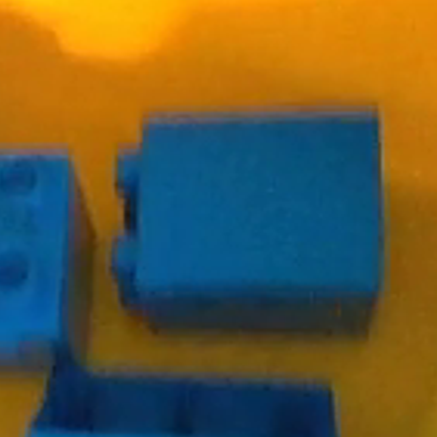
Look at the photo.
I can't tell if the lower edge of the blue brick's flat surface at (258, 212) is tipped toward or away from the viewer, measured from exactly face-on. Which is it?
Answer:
toward the viewer
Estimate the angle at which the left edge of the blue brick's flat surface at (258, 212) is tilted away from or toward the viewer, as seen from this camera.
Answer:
2° away from the viewer
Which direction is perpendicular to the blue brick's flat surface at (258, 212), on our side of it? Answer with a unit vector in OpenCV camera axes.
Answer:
(-0.06, -0.35, -0.93)
